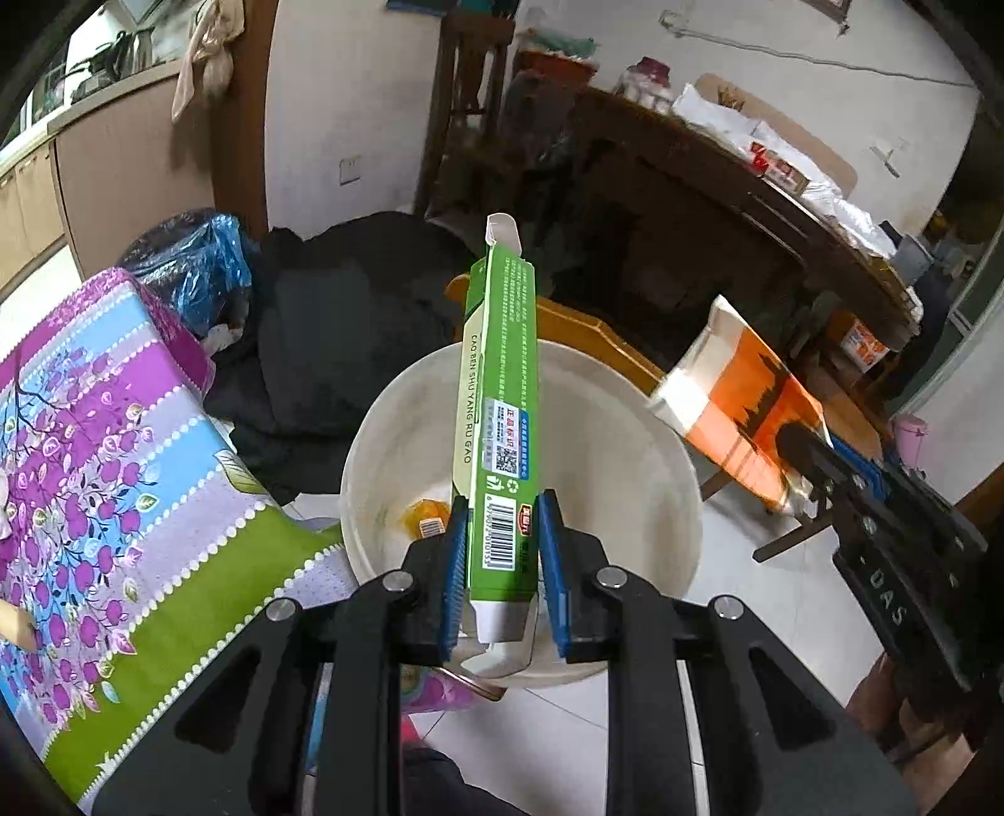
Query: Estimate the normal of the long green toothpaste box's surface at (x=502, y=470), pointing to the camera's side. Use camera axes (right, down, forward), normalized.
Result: (0.54, -0.36, -0.76)
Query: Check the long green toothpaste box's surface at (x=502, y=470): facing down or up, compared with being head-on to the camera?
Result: up
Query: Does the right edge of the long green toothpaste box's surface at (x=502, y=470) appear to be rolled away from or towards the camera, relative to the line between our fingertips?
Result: away from the camera
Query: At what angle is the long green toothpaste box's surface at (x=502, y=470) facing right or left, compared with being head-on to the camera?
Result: right by 34°
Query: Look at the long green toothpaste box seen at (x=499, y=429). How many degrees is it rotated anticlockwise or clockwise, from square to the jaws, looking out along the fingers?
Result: 0°
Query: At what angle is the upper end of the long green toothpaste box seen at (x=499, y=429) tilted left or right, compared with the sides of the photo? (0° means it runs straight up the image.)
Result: 0°
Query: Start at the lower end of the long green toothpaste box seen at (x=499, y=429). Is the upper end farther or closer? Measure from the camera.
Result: farther
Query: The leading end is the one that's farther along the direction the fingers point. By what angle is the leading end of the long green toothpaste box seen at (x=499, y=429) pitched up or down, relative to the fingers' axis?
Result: up by 50°
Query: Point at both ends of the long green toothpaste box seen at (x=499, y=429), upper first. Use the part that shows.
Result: (x=500, y=214) and (x=498, y=643)
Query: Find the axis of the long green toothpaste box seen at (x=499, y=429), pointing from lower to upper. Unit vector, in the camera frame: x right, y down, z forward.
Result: (0.00, -0.90, 0.43)
